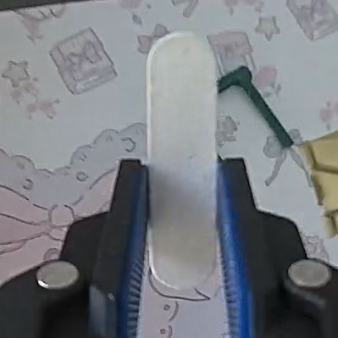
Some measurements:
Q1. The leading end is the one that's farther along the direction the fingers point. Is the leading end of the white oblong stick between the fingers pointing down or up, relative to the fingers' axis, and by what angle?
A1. 71° up

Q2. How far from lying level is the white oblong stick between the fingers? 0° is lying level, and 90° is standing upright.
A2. 22°

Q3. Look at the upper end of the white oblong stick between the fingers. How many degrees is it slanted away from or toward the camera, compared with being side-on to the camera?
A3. 10° toward

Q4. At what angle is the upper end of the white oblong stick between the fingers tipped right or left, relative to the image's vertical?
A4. 0°

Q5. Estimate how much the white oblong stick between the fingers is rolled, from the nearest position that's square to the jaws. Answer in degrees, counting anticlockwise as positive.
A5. 0

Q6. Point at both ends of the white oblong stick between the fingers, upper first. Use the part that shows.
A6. (183, 32) and (182, 290)

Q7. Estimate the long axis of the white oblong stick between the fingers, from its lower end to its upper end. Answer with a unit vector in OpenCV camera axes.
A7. [0.00, -0.98, -0.18]

